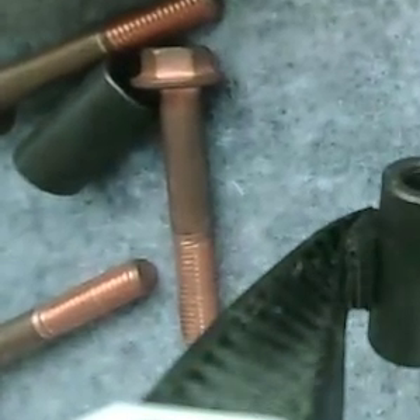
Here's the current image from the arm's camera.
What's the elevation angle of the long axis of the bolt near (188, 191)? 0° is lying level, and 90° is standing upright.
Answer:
6 degrees.
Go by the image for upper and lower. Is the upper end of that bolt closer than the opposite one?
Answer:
Yes.
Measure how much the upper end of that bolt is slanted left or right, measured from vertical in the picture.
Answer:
Left by 6 degrees.
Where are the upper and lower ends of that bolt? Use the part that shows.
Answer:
(173, 47) and (204, 340)
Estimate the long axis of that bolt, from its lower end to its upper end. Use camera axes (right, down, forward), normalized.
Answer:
(-0.12, -0.95, -0.30)
